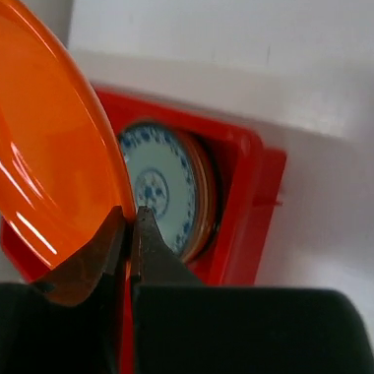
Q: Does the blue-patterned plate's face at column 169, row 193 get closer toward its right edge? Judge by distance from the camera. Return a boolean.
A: True
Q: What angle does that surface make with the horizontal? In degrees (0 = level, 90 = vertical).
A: 4°
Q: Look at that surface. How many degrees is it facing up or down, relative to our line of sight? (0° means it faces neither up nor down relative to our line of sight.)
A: Down by 6°
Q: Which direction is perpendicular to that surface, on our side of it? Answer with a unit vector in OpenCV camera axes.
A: [-0.74, 0.06, -0.67]
